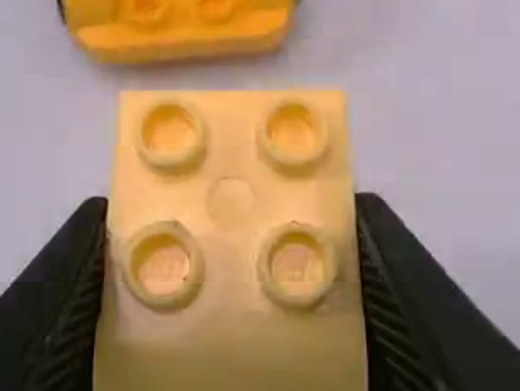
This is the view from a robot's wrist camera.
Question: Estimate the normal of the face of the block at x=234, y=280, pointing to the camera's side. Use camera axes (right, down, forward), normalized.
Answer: [0.01, -0.23, -0.97]

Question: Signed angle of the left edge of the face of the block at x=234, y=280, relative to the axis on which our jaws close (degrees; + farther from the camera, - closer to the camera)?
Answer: 0

